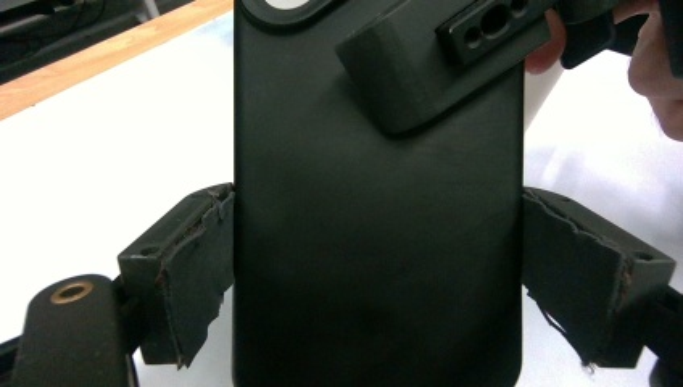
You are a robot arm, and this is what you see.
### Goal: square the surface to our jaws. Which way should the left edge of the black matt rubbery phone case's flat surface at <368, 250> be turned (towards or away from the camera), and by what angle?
turn it 2 degrees away from the camera

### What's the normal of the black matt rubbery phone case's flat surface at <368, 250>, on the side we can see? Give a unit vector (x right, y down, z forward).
x=0.03, y=-0.05, z=-1.00

